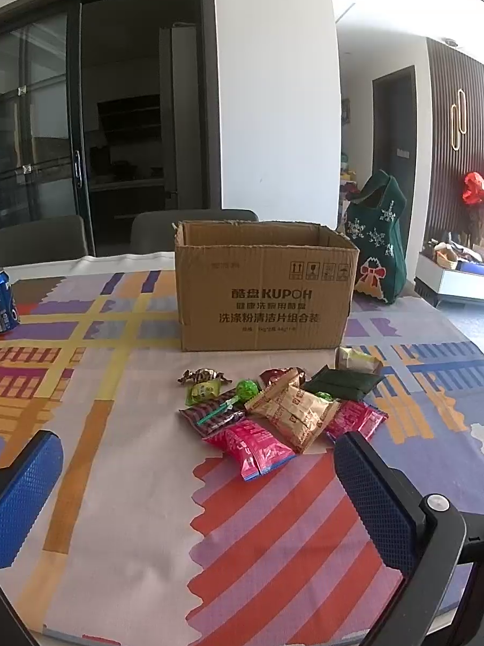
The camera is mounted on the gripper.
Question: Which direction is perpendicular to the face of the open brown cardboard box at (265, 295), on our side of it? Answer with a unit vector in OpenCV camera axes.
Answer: x=0.09, y=0.51, z=-0.86

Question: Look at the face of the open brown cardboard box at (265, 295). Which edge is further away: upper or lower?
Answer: Lower

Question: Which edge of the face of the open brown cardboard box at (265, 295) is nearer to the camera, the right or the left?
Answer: Left

